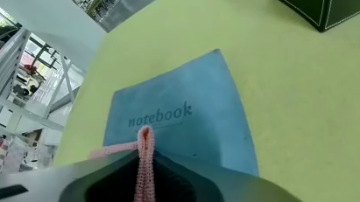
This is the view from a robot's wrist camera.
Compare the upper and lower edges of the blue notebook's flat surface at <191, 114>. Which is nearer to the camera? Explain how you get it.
Normal (right, down, forward): (-0.41, -0.39, -0.82)
Result: the lower edge
